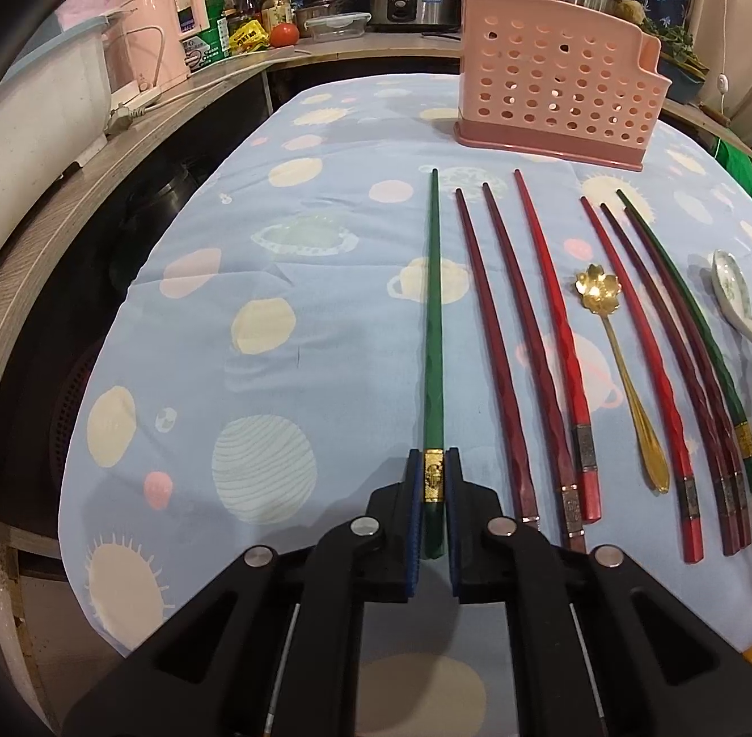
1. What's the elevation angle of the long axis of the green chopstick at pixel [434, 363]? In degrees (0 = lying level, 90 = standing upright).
1 degree
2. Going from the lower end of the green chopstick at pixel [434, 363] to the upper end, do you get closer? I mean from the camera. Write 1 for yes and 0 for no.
0
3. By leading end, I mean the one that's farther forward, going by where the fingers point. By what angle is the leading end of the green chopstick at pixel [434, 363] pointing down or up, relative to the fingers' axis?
45 degrees up
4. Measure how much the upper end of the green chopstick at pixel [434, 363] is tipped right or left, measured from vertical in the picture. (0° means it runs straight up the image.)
0 degrees
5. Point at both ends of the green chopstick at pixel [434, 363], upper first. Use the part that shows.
[433, 169] and [434, 558]
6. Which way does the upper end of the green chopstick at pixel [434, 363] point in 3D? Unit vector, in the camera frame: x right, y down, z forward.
(0.08, -0.87, 0.49)
